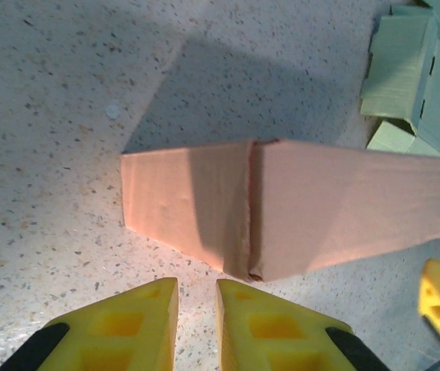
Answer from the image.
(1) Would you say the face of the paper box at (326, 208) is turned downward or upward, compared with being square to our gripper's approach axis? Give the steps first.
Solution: Normal (right, down, forward): x=0.61, y=0.07, z=-0.79
Fingers: x=-0.06, y=-0.46, z=0.89
Result: up
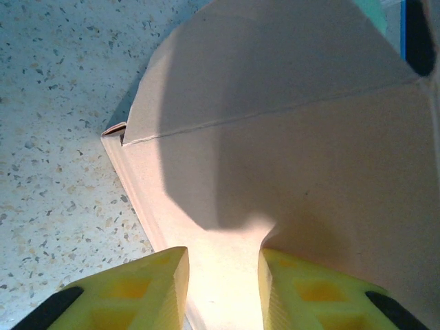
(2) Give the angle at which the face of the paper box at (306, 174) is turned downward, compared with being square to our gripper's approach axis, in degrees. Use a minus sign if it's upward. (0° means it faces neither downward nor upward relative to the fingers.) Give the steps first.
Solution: Normal (right, down, forward): x=-0.56, y=0.39, z=-0.73
Fingers: x=0.02, y=-0.46, z=0.89
Result: 1
